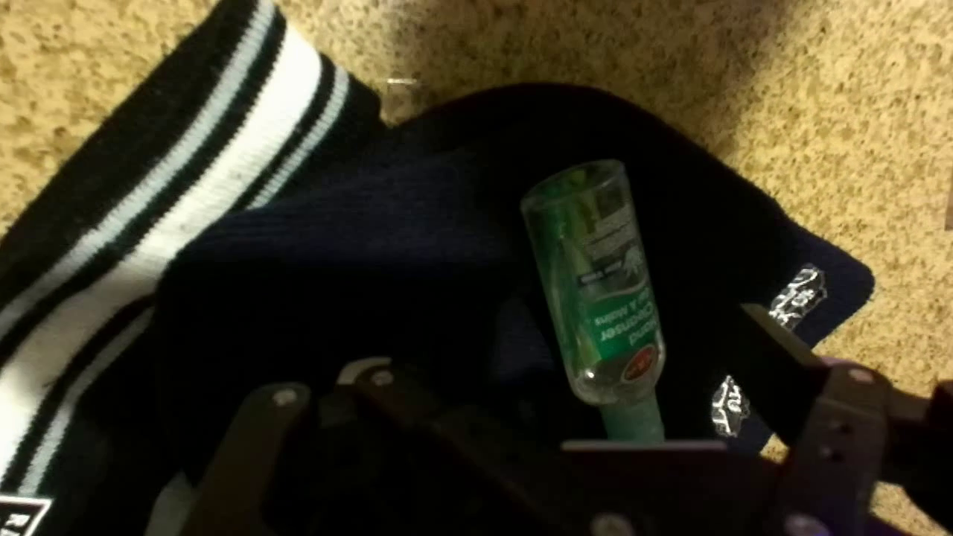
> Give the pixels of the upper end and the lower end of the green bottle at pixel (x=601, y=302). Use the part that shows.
(x=569, y=167) and (x=635, y=445)
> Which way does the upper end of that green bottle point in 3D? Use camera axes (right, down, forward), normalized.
[-0.29, -0.89, -0.34]
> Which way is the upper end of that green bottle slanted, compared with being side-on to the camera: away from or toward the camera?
Toward.
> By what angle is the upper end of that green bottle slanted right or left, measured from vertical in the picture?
Left by 13°.
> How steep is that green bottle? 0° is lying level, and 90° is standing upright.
1°.
